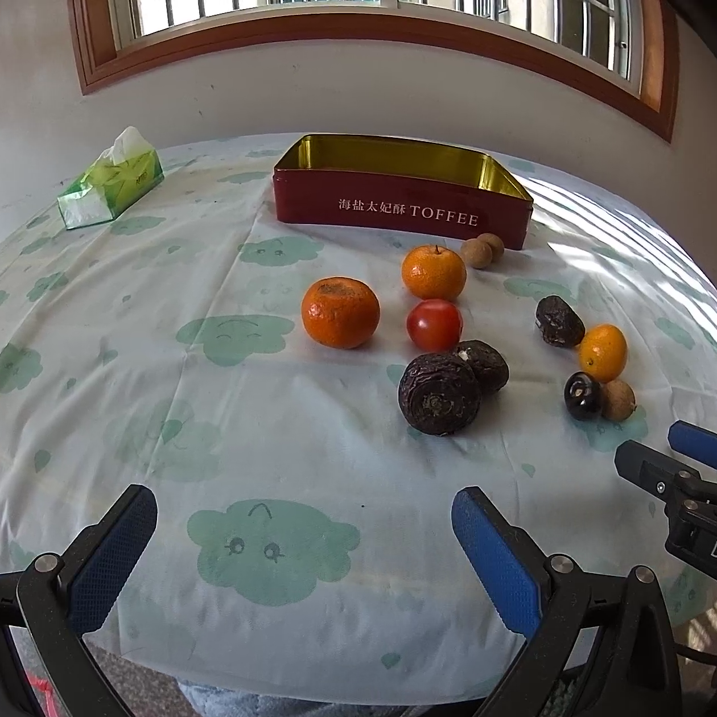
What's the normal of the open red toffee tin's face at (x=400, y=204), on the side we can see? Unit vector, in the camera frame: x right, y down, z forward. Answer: x=-0.04, y=0.72, z=-0.69
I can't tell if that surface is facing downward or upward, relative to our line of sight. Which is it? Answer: down
